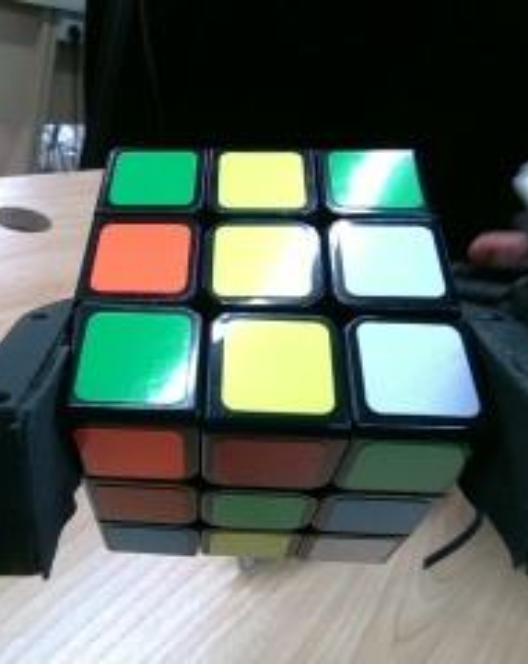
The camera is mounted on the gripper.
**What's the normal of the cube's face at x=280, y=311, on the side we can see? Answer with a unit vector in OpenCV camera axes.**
x=0.07, y=-0.55, z=-0.83

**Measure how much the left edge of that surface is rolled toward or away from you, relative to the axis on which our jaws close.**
Away by 1°.

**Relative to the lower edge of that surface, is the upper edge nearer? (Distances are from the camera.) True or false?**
False.

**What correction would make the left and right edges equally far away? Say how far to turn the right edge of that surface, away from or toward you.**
Turn it toward me by 6°.

